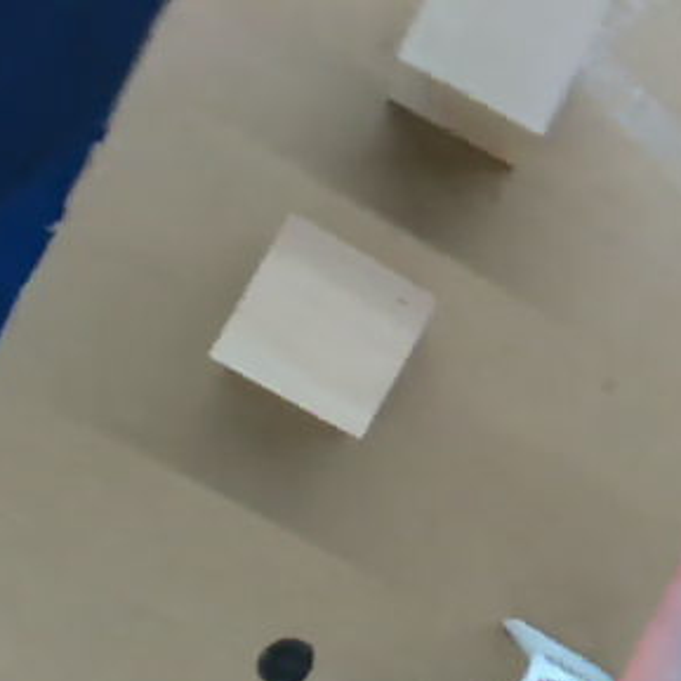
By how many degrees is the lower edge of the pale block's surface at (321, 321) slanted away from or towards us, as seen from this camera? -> towards us by 4 deg
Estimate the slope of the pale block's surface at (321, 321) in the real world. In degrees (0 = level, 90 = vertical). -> 1 deg
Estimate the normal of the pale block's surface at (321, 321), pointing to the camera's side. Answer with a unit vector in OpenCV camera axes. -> (0.02, -0.05, -1.00)
